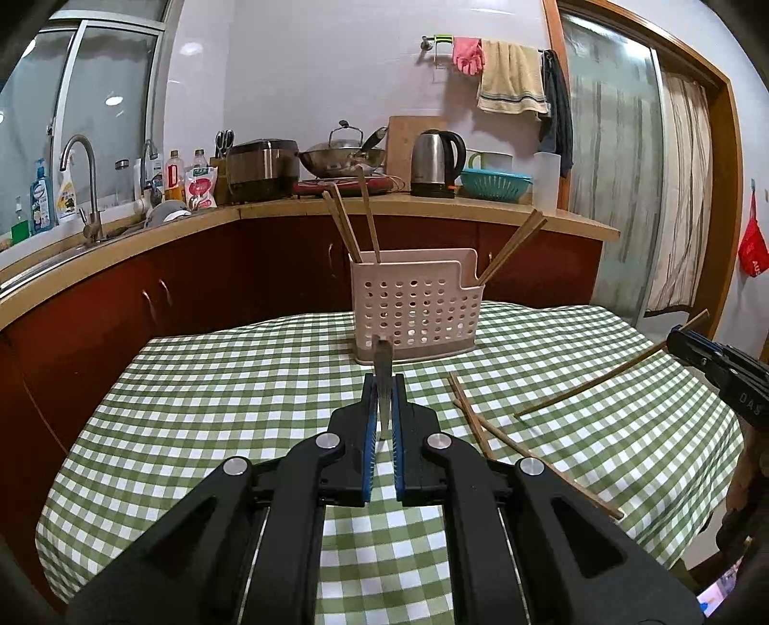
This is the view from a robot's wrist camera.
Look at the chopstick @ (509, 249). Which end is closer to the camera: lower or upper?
The upper end.

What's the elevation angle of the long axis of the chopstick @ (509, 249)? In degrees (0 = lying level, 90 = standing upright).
56°.

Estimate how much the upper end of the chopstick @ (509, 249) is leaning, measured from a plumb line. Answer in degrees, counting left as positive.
-33

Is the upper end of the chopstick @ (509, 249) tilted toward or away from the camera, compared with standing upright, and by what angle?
Toward the camera by 5°.

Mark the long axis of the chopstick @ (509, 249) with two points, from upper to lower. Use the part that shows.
(541, 213) and (476, 285)

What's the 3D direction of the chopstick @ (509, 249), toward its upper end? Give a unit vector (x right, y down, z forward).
[0.47, -0.62, -0.63]

